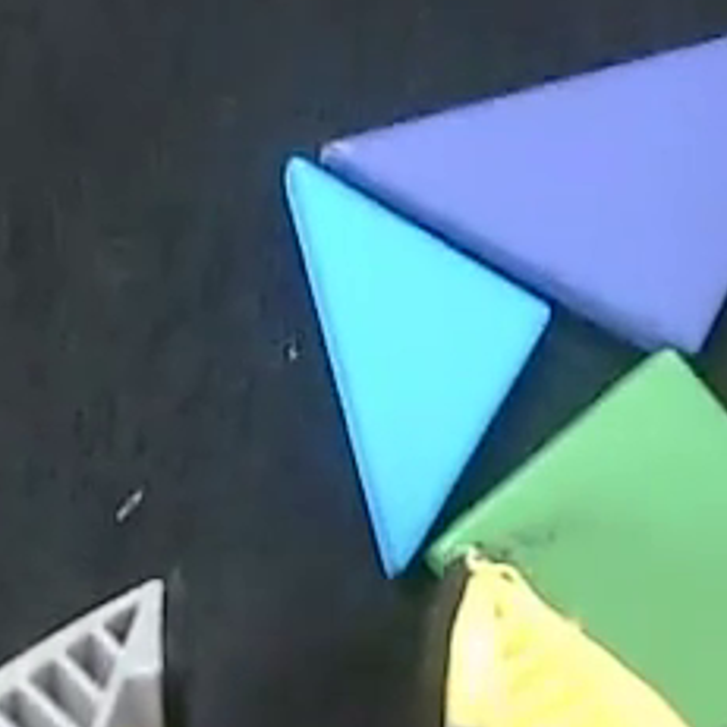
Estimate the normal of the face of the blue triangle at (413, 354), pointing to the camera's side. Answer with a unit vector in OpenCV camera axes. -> x=0.04, y=-0.17, z=-0.98
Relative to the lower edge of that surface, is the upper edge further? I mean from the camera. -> yes
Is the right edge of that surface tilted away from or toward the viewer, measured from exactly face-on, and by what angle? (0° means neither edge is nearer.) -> 5 degrees away from the viewer
